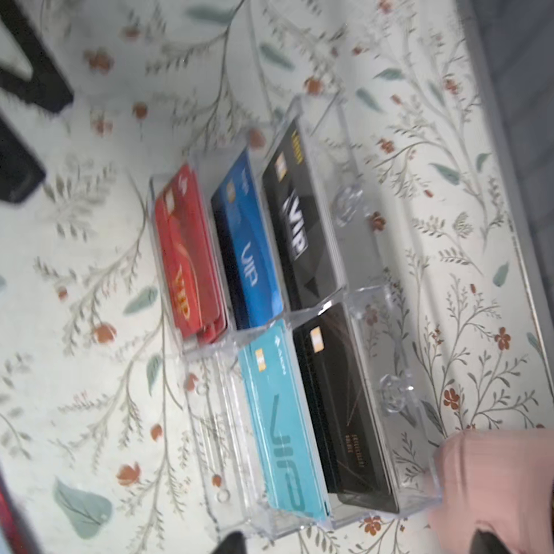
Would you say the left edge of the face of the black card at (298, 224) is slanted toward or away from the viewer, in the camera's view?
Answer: Away
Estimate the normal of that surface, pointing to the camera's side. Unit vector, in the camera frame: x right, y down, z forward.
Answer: x=-0.91, y=0.06, z=-0.42
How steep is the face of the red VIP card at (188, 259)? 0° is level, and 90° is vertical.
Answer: 63°
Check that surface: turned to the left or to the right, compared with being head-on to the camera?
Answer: Left
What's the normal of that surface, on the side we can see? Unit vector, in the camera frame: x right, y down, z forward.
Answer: x=-0.78, y=-0.03, z=-0.62
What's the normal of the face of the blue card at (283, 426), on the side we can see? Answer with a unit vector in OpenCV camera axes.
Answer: x=-0.86, y=0.03, z=-0.50
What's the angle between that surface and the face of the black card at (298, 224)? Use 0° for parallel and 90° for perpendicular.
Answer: 6°
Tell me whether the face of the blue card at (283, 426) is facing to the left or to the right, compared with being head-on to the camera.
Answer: Left
